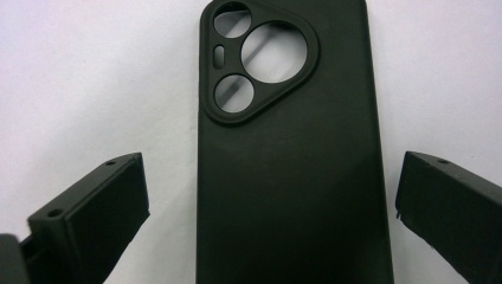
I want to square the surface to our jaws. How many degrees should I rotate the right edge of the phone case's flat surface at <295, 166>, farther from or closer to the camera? turn it farther from the camera by 7°
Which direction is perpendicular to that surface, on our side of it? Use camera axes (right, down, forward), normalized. x=-0.12, y=-0.14, z=-0.98
